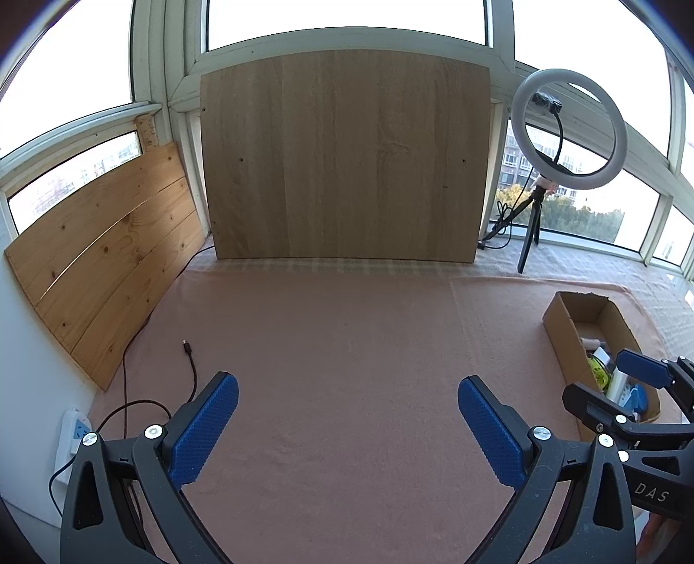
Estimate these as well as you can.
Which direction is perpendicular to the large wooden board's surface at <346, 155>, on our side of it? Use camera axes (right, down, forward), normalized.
(-0.05, 0.46, -0.88)
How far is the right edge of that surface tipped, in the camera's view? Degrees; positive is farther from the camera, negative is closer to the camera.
-3
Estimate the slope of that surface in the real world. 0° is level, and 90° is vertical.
79°
